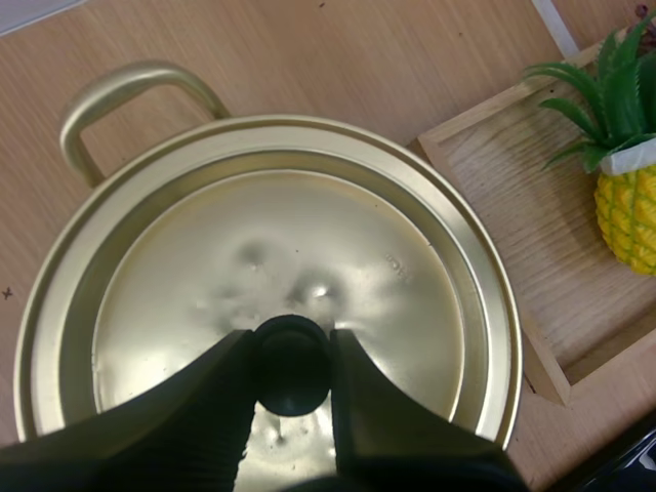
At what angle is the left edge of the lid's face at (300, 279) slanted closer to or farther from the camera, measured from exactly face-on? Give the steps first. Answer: Normal (right, down, forward): (0.11, -0.05, -0.99)
Result: closer by 2 degrees
